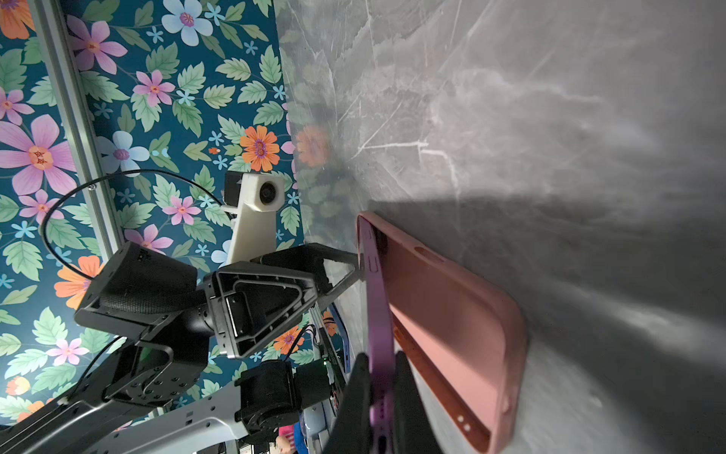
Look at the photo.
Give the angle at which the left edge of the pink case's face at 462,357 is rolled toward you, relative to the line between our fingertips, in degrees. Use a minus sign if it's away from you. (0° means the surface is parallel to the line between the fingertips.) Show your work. Normal (right, down, forward): [-0.91, 0.20, -0.36]
Line between the fingertips: [1.00, 0.00, -0.05]
Result: -63
